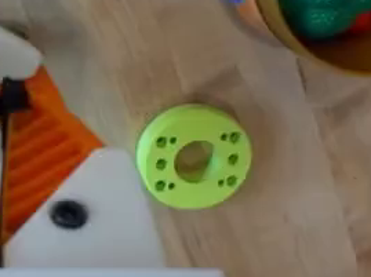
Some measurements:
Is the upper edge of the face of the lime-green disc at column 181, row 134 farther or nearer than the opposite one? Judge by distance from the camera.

nearer

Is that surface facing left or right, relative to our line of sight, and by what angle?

22 degrees right

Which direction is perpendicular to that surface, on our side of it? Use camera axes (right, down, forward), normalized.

[0.36, 0.34, -0.87]

